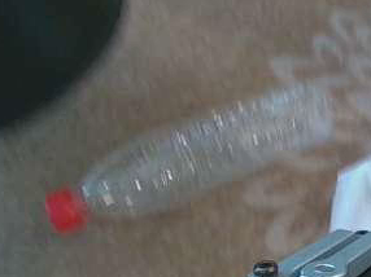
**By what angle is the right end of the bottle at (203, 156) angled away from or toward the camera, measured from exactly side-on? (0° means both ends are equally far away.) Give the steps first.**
Ends: right (331, 107); left (47, 214)
Axis, left to right (right, down, forward): x=0.93, y=-0.35, z=0.09
Result: Away by 7°.

